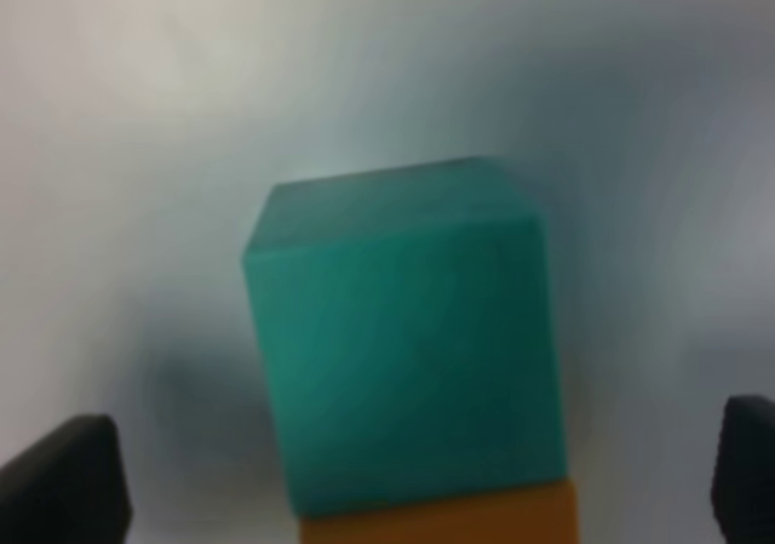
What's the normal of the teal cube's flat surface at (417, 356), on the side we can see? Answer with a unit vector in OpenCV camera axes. x=0.08, y=0.26, z=-0.96
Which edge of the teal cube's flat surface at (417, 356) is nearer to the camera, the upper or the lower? upper
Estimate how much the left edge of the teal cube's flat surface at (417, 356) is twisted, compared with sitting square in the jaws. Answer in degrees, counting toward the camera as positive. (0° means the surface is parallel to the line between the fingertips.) 4
